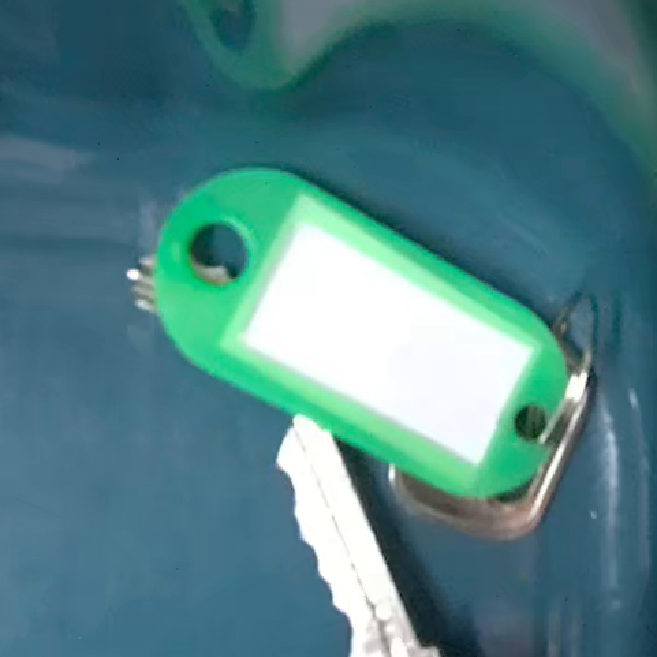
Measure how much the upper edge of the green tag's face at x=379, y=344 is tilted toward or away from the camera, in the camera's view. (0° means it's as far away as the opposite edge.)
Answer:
6° toward the camera
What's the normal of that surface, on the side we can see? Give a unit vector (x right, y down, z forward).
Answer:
[0.03, 0.10, -0.99]
